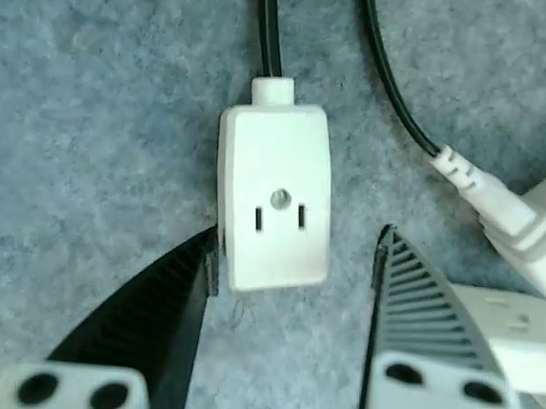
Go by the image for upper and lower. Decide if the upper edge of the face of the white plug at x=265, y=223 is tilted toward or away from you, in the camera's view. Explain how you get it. Normal (right, down, forward): x=0.19, y=0.17, z=-0.97
Result: Toward.
